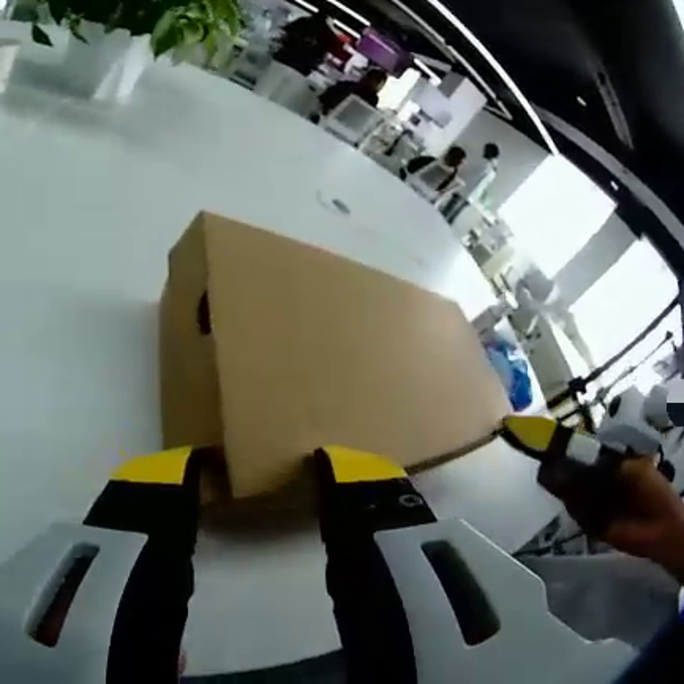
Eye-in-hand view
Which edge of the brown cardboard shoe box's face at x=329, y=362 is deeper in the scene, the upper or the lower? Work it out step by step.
Normal (right, down, forward): (0.63, -0.48, -0.61)
Result: upper
